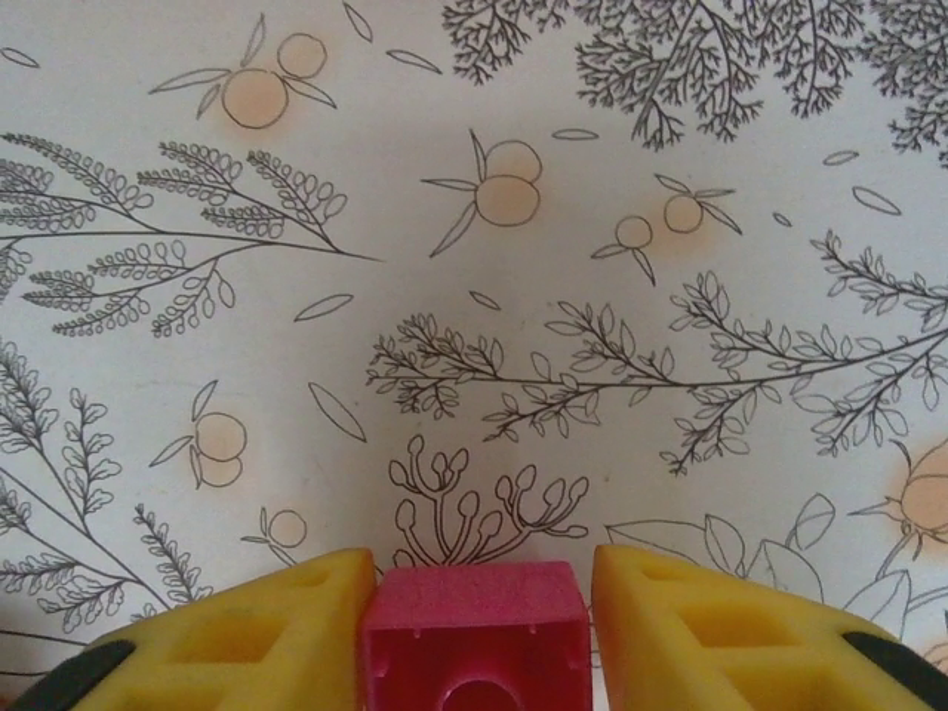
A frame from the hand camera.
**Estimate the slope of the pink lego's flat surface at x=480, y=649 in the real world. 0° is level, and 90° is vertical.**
1 degree

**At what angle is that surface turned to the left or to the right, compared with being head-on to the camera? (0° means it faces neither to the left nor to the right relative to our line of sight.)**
1 degree left

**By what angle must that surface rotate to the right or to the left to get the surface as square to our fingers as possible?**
Turn it 1 degree right

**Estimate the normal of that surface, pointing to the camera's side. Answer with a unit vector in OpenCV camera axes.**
[-0.02, 0.04, -1.00]

